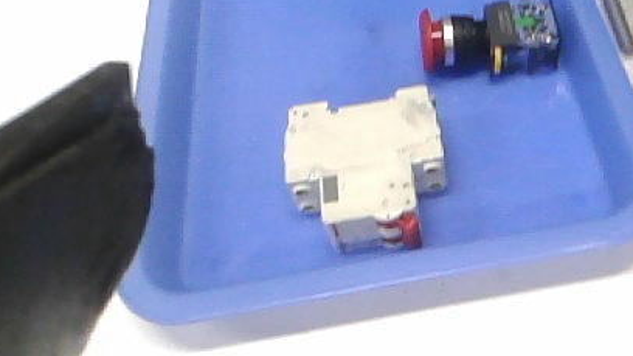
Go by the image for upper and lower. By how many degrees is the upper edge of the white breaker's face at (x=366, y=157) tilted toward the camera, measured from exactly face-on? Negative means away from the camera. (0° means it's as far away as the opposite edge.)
-29

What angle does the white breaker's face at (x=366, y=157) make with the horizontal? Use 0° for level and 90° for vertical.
1°.

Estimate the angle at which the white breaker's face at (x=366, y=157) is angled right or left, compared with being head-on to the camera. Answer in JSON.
{"direction": "left", "degrees": 8}

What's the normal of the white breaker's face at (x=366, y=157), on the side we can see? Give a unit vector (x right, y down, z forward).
(-0.18, -0.46, -0.87)

